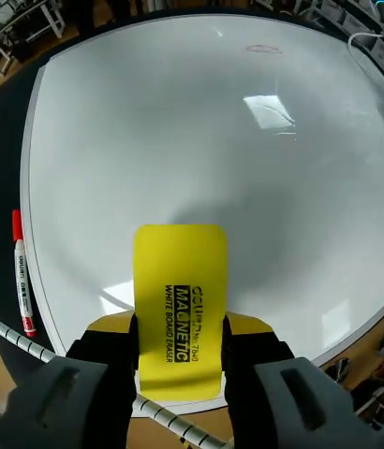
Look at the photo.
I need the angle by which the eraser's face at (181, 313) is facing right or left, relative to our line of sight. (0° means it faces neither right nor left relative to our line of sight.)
right by 3°
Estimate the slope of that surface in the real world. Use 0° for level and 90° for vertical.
6°
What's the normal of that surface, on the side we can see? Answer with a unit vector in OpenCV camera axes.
(0.10, -0.18, -0.98)
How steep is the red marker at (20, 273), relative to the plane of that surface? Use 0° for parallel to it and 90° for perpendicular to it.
3°
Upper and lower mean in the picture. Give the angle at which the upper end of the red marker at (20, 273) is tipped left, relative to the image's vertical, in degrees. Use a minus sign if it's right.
6
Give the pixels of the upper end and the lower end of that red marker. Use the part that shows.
(19, 209) and (32, 337)
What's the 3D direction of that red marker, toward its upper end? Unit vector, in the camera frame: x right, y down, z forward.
(-0.10, -0.99, 0.12)
